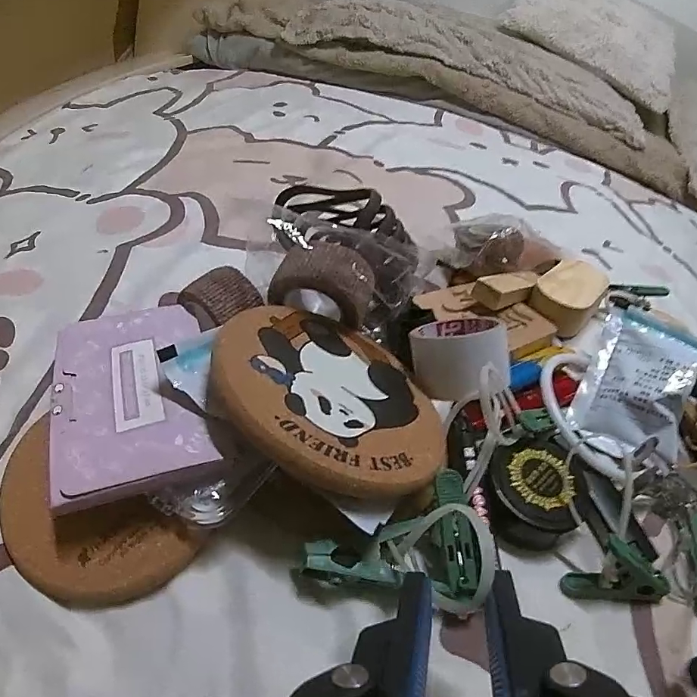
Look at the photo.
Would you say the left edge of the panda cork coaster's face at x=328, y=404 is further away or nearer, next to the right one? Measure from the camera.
Nearer
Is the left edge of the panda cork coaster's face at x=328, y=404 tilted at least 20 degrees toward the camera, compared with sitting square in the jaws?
Yes
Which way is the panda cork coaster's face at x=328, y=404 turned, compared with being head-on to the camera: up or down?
Up
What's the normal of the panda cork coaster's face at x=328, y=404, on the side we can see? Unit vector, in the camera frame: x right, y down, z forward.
x=0.49, y=-0.76, z=-0.44
